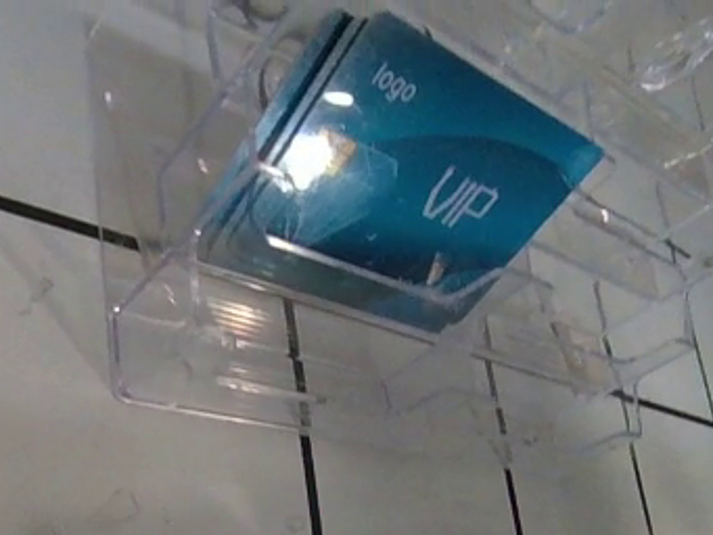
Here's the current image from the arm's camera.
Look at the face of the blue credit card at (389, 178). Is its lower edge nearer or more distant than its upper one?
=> More distant
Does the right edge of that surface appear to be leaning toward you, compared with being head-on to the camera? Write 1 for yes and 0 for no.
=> 0
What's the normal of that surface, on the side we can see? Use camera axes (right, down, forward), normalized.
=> [0.47, 0.59, -0.65]
